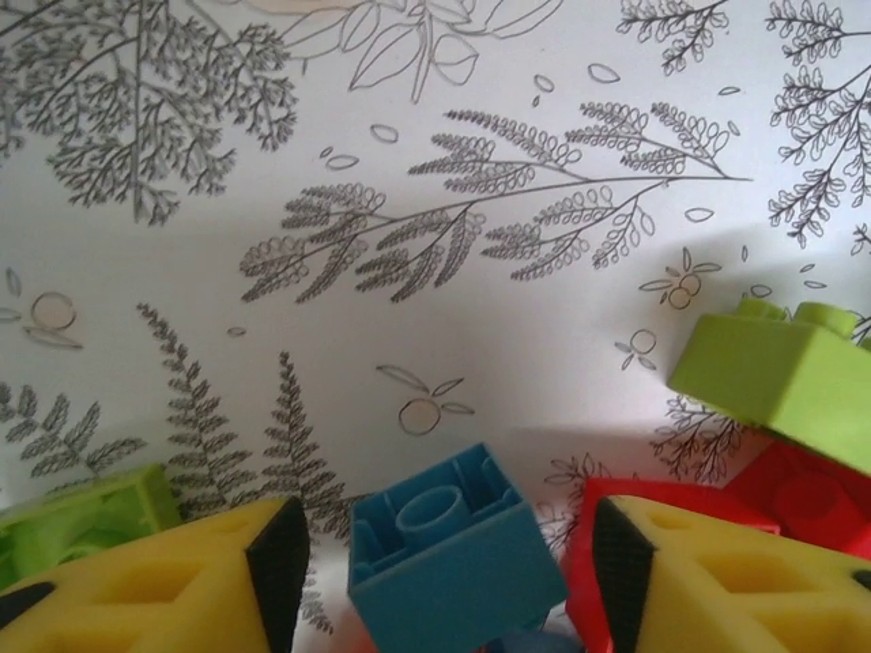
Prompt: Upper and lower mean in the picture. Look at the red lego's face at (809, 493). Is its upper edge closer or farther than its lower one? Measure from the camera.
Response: farther

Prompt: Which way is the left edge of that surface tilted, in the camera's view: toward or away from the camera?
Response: away

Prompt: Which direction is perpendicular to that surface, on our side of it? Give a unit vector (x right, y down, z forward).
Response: x=-0.68, y=-0.72, z=-0.16

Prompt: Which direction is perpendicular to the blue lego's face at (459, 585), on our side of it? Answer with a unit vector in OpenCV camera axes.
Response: x=0.12, y=0.07, z=-0.99

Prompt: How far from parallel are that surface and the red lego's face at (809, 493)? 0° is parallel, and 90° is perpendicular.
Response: 88°

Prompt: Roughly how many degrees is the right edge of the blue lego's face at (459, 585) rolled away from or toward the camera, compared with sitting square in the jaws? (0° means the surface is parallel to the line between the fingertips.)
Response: 8° away

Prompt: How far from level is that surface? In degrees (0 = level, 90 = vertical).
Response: 2°

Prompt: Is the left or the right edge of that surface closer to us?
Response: left

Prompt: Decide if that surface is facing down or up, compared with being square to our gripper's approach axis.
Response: up

